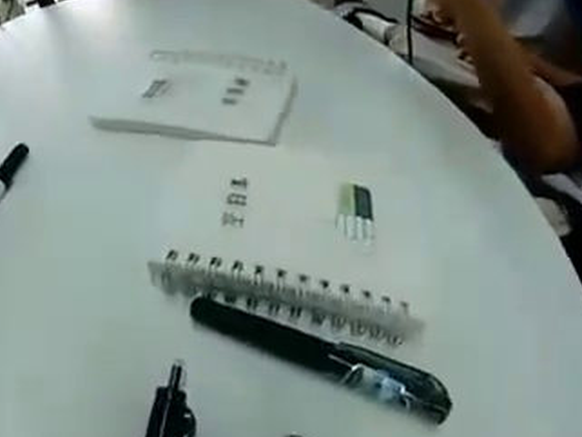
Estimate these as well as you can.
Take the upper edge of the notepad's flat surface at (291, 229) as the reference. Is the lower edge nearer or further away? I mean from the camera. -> Nearer
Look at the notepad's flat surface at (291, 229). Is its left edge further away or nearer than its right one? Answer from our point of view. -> Nearer
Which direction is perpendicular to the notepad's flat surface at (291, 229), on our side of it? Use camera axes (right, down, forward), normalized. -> (0.12, -0.67, -0.73)
